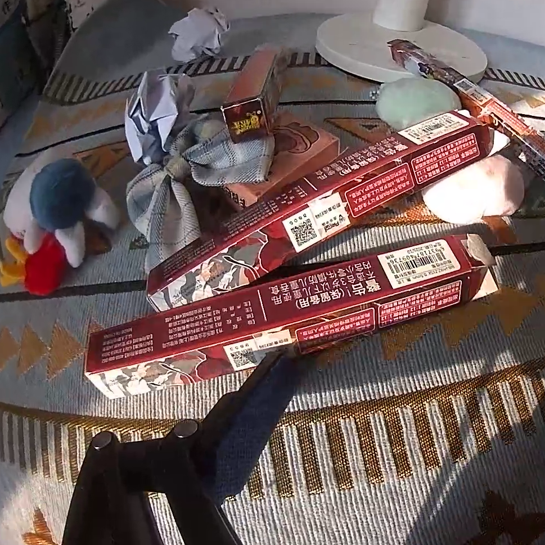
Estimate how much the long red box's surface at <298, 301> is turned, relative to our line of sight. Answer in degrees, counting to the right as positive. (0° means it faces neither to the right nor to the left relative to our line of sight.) -8
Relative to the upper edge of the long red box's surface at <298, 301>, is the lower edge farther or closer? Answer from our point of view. closer
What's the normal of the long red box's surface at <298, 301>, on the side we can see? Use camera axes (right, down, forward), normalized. [-0.17, -0.54, -0.82]
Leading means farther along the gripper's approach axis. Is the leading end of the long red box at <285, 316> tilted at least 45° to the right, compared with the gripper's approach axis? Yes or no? yes
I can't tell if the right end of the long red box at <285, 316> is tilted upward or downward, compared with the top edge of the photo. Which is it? upward
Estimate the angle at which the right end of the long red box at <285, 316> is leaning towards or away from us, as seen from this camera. 3° towards us
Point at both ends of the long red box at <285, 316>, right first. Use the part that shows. <491, 254> and <84, 372>
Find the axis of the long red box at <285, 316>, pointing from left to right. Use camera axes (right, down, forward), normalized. [0.97, -0.26, -0.03]
